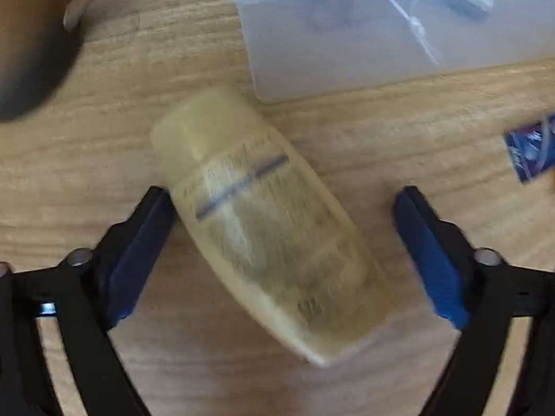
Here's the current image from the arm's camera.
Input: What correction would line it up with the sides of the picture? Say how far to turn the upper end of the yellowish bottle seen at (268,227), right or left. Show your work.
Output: Ends: upper (185,101); lower (361,344)
Result: Turn it 36 degrees right
